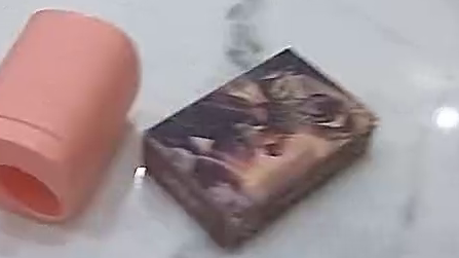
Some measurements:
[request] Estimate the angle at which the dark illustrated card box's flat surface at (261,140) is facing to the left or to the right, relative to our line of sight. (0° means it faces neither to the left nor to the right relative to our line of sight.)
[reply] 9 deg to the right
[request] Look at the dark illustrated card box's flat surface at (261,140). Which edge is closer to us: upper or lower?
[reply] the lower edge
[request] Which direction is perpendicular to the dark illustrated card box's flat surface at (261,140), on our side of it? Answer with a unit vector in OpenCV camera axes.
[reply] x=0.08, y=-0.66, z=-0.75
